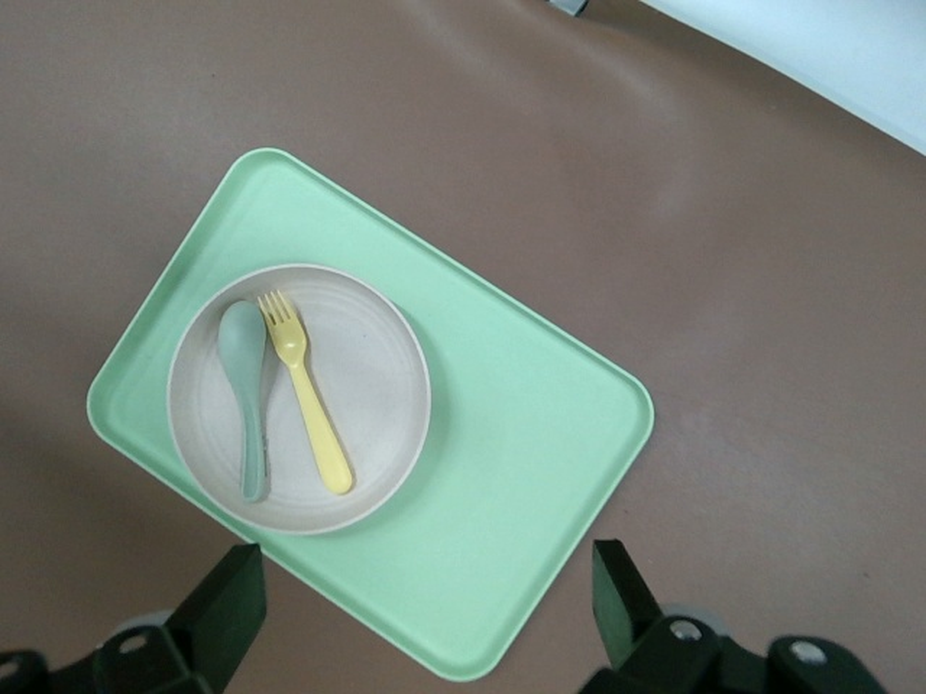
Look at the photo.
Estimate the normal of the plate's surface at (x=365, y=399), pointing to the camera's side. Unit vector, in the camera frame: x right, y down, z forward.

[-0.01, -0.01, -1.00]

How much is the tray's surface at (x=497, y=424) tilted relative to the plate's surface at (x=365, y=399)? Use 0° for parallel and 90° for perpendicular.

3°

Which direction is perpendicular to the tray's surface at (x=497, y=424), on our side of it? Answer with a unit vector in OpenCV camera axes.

[-0.05, -0.03, -1.00]

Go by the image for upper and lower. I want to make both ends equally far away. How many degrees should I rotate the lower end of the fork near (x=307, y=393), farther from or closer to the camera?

turn it 3° farther from the camera

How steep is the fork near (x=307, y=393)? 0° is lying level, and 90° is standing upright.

1°

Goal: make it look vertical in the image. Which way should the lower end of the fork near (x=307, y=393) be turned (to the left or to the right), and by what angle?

turn it 18° to the left

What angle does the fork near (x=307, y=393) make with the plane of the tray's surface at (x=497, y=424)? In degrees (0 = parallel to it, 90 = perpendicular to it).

1°

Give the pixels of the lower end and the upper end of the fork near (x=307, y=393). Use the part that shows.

(x=341, y=495) and (x=273, y=291)

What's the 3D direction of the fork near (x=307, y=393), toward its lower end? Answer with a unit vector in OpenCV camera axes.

[0.32, 0.95, -0.04]

